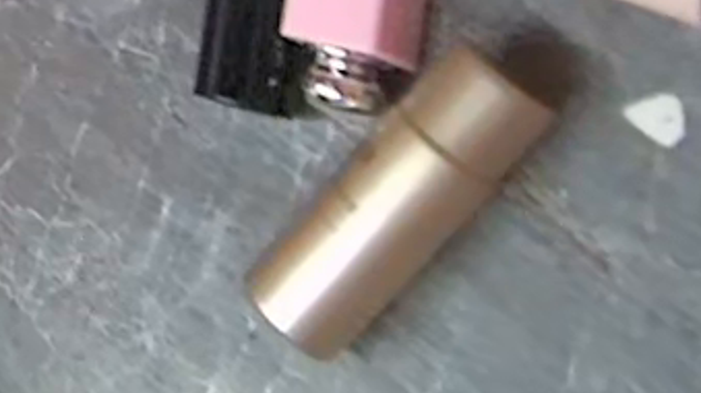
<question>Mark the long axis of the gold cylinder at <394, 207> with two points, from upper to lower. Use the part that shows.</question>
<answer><510, 75> and <281, 335></answer>
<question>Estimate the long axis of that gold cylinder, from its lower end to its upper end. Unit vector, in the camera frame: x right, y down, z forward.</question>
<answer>x=0.64, y=-0.74, z=-0.20</answer>
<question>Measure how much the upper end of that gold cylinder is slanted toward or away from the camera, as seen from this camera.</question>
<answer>toward the camera by 11 degrees</answer>
